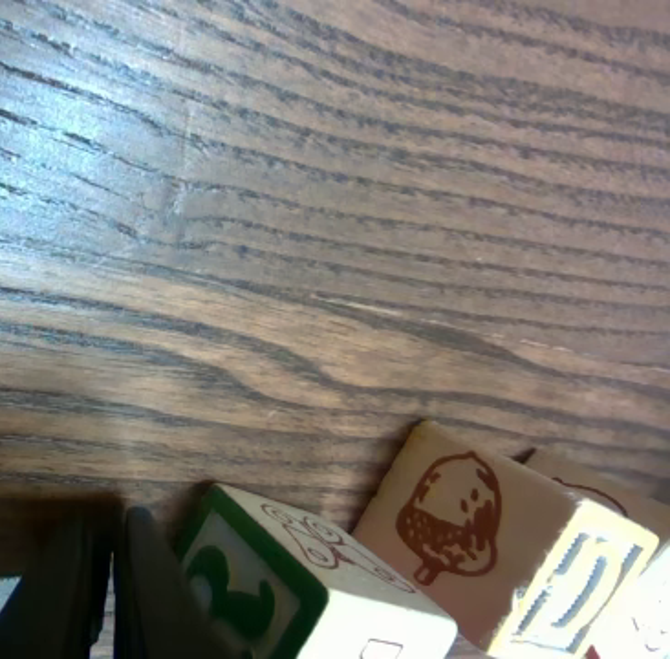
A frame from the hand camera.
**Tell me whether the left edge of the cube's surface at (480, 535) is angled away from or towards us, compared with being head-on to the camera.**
Away from us.

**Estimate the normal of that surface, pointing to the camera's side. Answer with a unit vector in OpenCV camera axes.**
[-0.59, -0.35, -0.73]

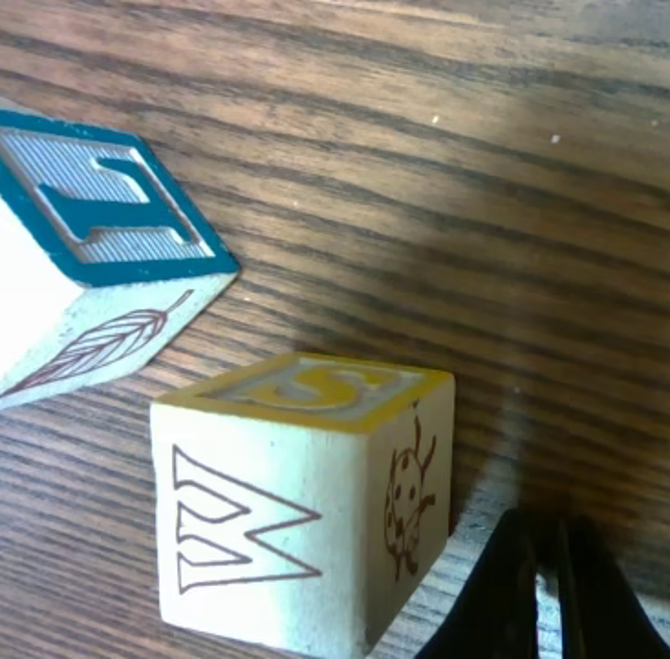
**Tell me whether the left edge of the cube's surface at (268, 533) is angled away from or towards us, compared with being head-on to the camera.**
Away from us.

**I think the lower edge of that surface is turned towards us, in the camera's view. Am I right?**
No.

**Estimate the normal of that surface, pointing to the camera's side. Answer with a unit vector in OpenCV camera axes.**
[-0.52, 0.18, -0.84]

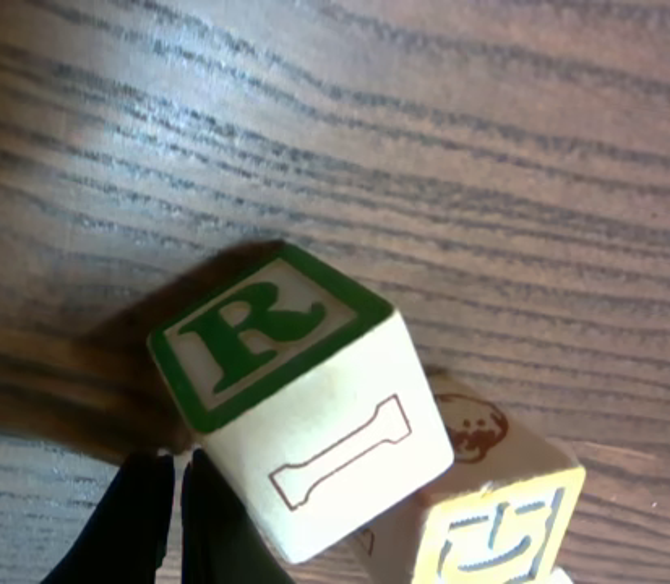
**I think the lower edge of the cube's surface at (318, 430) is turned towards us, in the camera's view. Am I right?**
No.

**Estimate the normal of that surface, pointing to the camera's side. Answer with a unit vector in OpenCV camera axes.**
[0.52, 0.28, -0.81]

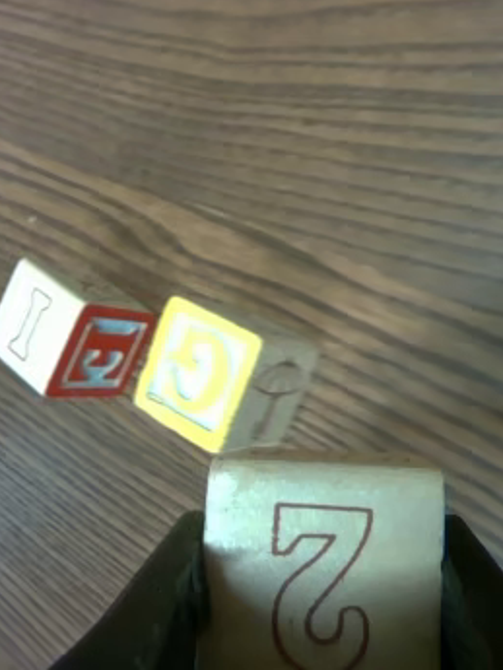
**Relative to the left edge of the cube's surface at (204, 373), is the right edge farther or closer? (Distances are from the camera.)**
Closer.

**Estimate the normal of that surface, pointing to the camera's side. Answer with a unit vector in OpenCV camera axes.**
[-0.53, -0.08, -0.84]

